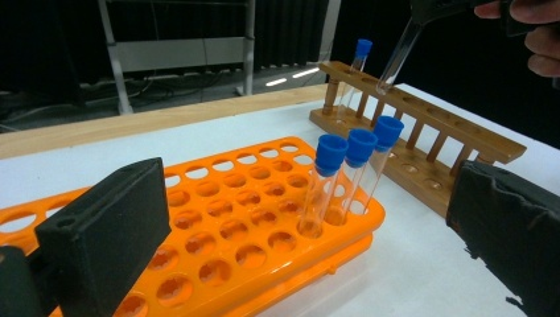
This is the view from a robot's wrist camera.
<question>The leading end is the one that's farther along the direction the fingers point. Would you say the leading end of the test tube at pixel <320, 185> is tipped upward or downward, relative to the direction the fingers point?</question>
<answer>downward</answer>
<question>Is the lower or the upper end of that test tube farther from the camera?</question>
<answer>the lower end</answer>
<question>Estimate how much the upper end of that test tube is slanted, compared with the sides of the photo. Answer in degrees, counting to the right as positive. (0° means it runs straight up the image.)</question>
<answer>15</answer>
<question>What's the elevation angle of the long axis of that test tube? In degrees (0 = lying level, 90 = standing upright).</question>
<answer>88°</answer>
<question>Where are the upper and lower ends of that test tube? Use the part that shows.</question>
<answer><334, 135> and <306, 236></answer>
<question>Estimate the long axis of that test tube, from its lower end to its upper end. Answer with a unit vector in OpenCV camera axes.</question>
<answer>[0.11, -0.79, -0.60]</answer>
